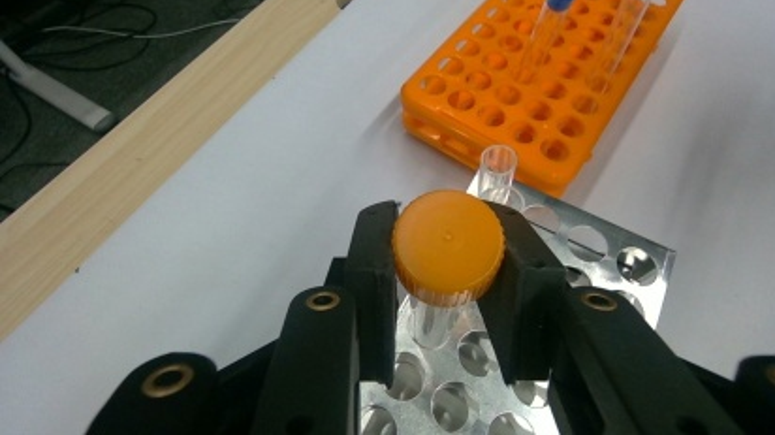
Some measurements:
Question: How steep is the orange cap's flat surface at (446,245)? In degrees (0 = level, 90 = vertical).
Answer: 3 degrees

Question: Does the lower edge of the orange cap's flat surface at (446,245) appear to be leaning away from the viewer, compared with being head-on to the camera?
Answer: no

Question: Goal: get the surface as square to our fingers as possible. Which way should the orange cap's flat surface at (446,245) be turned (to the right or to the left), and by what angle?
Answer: turn it 4 degrees left

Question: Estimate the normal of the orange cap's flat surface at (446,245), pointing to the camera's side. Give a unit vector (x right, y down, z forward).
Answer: [0.02, -0.44, -0.90]

